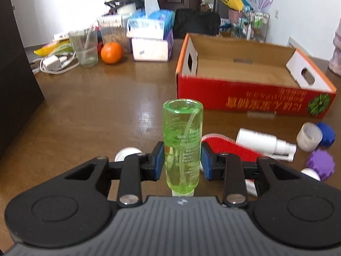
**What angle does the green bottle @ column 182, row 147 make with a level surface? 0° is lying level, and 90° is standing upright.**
64 deg.

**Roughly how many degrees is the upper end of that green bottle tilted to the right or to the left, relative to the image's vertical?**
0 deg.

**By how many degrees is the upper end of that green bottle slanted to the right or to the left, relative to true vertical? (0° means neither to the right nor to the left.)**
1 deg to the left.

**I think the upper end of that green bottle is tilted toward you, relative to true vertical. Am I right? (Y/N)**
N

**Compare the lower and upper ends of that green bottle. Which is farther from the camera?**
The lower end.

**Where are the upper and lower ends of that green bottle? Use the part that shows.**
column 182, row 99 and column 182, row 195

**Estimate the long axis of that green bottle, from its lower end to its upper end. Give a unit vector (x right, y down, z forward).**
x=-0.02, y=-0.94, z=-0.34

